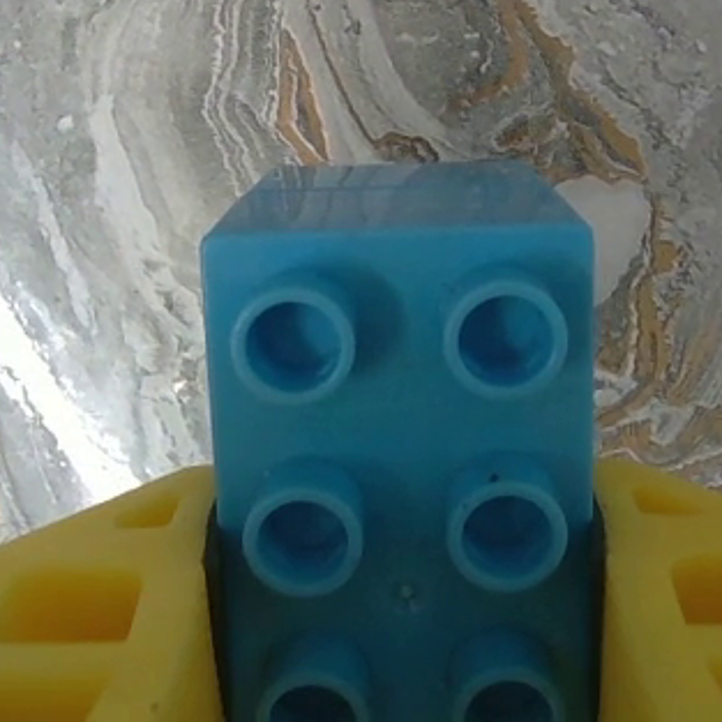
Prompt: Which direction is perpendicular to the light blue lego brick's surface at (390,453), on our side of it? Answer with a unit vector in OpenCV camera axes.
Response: [-0.04, 0.30, -0.95]

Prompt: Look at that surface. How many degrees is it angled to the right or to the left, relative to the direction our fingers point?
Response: 0 degrees.

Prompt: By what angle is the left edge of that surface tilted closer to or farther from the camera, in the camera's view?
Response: 0 degrees.

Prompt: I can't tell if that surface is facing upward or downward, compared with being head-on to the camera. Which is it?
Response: Down.

